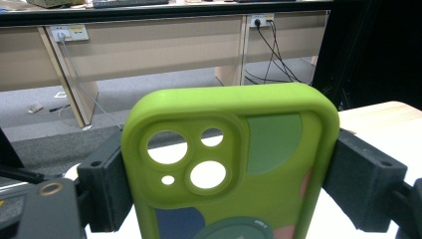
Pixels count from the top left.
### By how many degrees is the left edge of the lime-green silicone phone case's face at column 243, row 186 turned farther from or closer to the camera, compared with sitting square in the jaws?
6° closer

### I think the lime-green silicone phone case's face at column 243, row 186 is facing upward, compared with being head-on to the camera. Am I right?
No

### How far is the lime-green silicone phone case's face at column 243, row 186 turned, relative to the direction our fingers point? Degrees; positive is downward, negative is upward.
6

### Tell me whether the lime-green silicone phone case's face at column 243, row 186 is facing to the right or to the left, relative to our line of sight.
Right

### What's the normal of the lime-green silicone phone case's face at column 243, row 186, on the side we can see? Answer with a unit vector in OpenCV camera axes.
(0.11, 0.39, -0.91)

